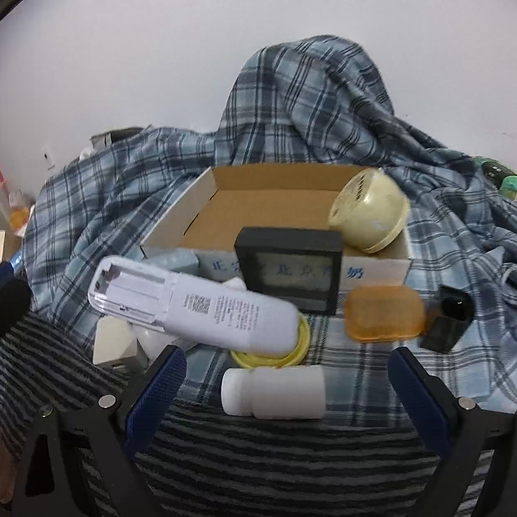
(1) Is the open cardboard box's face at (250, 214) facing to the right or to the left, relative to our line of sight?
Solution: left
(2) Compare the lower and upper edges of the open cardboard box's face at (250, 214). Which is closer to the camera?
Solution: lower
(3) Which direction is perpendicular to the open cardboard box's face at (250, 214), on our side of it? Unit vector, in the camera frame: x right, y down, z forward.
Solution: [-0.15, -0.72, -0.68]
